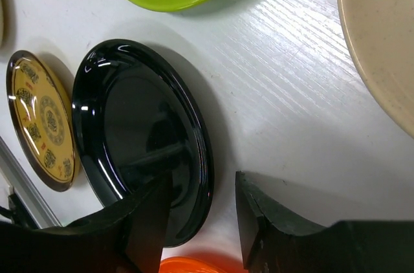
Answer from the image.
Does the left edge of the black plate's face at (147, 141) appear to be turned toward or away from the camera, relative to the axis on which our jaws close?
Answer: away
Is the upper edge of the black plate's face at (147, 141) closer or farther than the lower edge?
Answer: closer
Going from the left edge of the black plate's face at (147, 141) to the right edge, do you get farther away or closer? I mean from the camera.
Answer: closer
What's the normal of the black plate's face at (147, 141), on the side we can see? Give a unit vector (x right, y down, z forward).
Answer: [-0.62, 0.21, -0.75]
